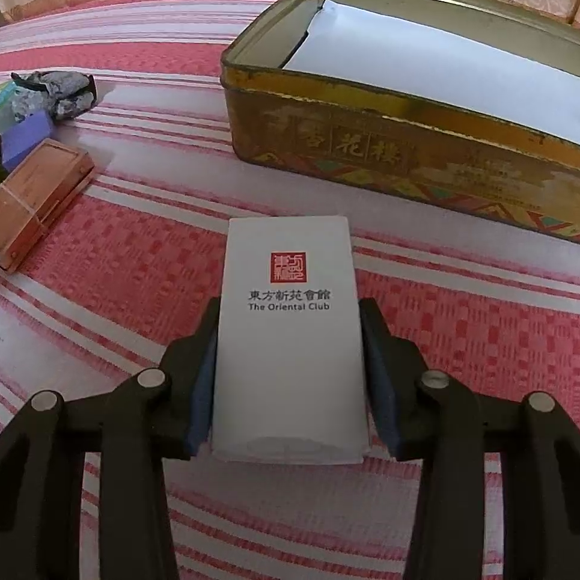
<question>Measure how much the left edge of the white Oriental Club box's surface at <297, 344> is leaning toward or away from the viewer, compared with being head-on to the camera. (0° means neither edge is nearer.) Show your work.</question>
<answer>Normal (right, down, forward): x=-0.01, y=-0.45, z=-0.89
Result: 0 deg</answer>
